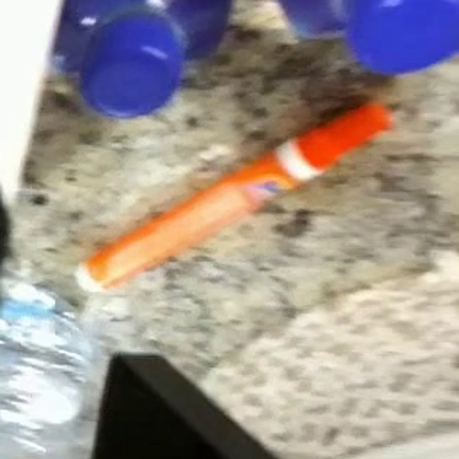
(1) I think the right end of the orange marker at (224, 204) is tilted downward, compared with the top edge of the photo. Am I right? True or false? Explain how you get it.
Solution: Ends: right (387, 110); left (80, 285)
Result: false
